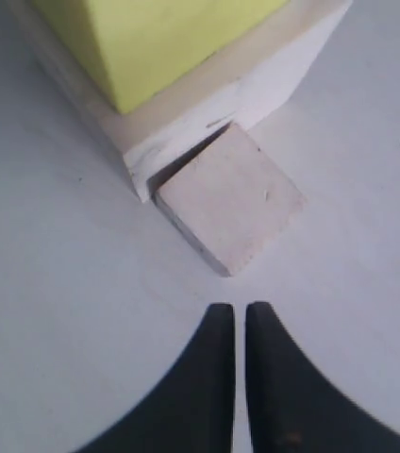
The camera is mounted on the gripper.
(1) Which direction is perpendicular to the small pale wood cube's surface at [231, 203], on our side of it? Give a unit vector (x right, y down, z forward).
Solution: [0.04, -0.10, -0.99]
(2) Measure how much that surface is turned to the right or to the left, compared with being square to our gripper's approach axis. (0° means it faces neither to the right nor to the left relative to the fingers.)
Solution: Right by 6°.
